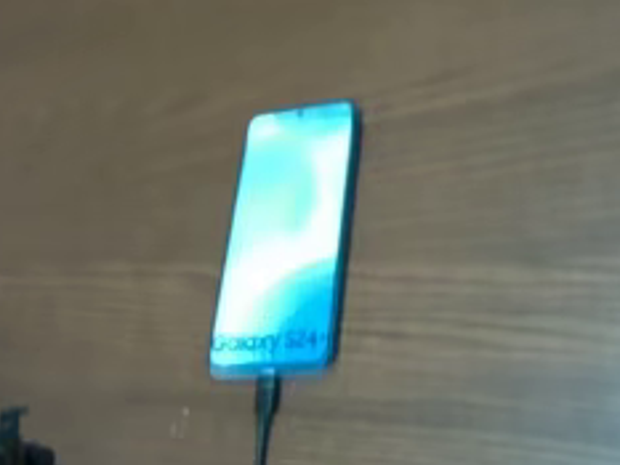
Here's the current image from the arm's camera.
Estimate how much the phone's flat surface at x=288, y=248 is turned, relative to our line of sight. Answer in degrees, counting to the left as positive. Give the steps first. Normal (right, down, forward): (-0.49, -0.37, -0.79)
Result: 33
